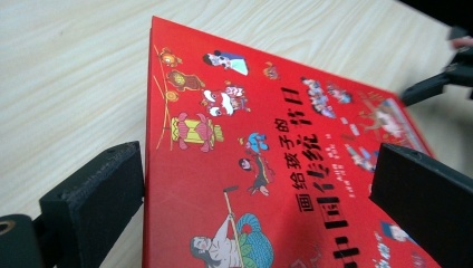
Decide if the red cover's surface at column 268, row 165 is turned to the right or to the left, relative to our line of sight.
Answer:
right
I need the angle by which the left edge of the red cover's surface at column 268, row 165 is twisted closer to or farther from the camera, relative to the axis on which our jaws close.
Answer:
24° closer
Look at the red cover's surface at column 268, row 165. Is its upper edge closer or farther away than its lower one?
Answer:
farther away
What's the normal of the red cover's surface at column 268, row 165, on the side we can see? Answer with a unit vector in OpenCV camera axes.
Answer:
x=0.40, y=-0.54, z=-0.74
